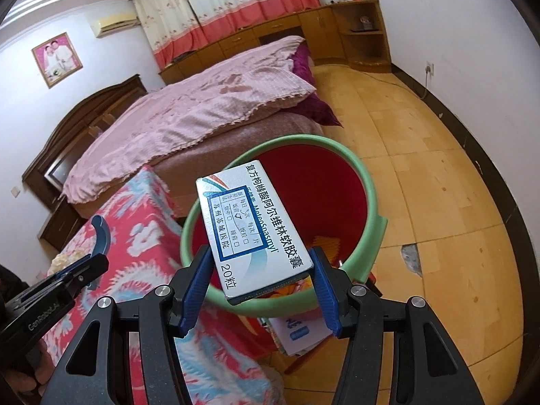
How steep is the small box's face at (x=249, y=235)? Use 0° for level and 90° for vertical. 16 degrees
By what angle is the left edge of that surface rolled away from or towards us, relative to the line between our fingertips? away by 5 degrees
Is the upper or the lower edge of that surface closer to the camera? lower
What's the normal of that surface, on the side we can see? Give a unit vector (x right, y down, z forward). (-0.06, -0.60, -0.80)
